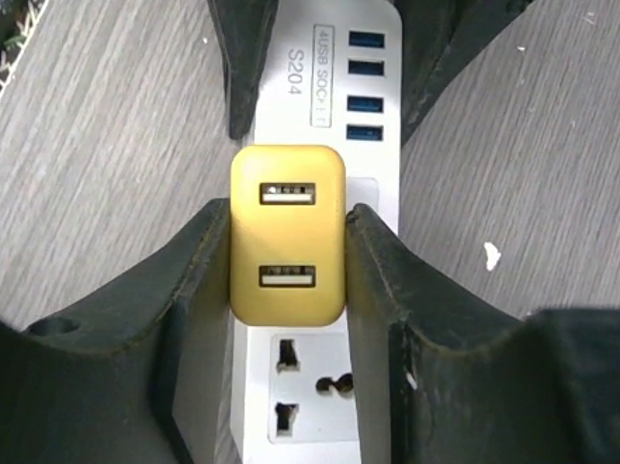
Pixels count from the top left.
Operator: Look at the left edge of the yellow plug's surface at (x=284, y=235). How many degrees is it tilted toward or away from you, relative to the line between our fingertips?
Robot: toward by 2 degrees
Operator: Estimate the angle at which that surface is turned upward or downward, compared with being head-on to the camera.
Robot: down by 6 degrees
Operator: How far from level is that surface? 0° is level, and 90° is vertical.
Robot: 6 degrees
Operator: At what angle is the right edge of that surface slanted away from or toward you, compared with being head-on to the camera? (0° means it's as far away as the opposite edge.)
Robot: away by 1 degree
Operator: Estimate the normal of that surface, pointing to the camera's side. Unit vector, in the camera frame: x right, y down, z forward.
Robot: x=0.05, y=0.10, z=-0.99
